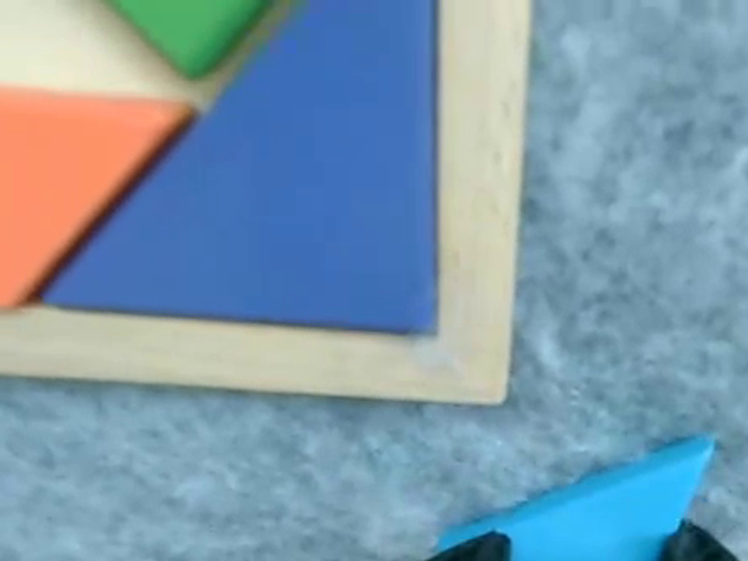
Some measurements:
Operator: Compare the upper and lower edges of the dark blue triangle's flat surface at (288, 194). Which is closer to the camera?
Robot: upper
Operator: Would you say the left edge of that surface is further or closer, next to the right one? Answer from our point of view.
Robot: further
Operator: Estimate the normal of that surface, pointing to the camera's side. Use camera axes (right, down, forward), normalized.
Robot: (-0.20, 0.36, -0.91)
